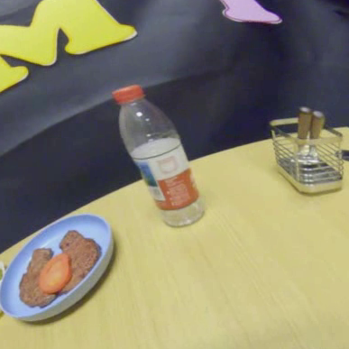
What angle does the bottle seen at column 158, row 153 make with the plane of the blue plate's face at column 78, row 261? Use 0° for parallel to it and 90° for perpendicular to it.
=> 81 degrees
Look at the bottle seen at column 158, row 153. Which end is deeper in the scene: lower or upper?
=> the lower end
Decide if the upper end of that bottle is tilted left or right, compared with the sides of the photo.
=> left
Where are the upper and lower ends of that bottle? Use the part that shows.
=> column 124, row 87 and column 188, row 224
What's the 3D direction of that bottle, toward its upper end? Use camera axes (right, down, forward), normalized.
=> (-0.30, -0.90, -0.32)
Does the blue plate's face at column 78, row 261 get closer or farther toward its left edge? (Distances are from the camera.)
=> farther
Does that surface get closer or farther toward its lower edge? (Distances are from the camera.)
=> closer
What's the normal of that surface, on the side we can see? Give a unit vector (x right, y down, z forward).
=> (-0.31, -0.83, -0.46)
